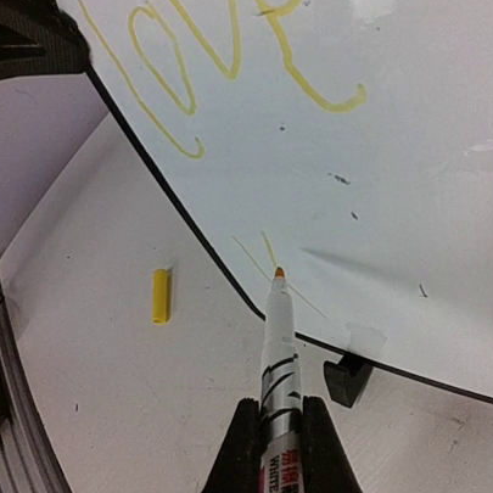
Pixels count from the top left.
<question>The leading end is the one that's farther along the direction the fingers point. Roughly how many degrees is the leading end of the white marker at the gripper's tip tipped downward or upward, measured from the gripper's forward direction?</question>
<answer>0°</answer>
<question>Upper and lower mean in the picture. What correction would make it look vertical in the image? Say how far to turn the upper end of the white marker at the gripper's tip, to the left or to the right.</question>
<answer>0°</answer>
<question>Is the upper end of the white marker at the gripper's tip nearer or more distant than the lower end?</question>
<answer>More distant</answer>
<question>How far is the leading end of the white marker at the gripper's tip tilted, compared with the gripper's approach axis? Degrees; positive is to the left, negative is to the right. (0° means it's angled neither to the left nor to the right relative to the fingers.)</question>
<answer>0</answer>
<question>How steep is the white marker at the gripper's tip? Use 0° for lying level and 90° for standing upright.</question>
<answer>26°</answer>
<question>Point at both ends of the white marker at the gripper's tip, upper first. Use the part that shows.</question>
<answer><280, 268> and <280, 492></answer>
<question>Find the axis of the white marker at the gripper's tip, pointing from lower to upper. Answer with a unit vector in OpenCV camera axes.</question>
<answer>x=0.07, y=-0.53, z=0.84</answer>
